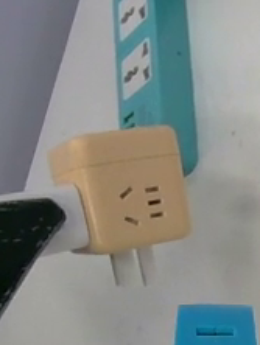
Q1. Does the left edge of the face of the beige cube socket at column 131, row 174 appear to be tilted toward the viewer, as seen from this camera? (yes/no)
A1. yes

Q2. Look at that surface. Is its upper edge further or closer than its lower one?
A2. further

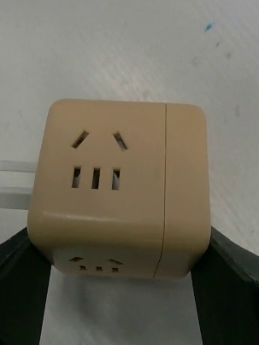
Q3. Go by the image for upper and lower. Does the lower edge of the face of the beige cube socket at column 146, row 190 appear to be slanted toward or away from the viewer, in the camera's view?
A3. toward

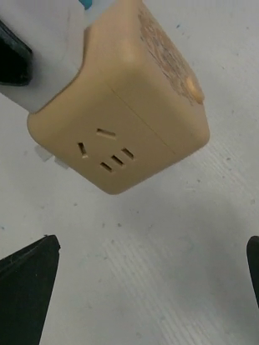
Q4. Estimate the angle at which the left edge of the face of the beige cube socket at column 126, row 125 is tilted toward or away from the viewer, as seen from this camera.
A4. 1 deg toward

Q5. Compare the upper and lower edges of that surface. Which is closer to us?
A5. upper

